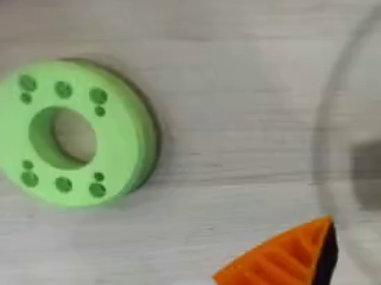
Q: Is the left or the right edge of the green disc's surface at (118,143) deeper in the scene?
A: the left edge
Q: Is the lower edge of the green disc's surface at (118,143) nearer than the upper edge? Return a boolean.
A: false
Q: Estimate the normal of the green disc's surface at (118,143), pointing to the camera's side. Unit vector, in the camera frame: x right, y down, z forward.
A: (-0.38, 0.15, -0.91)
